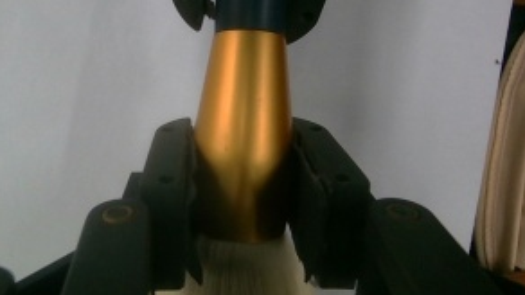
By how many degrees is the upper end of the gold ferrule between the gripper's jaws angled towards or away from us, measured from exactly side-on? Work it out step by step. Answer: Ends: upper 241,31; lower 243,242
Axis, lower to upper (right, down, forward): [-0.01, -1.00, 0.01]
Result: 3° away from us
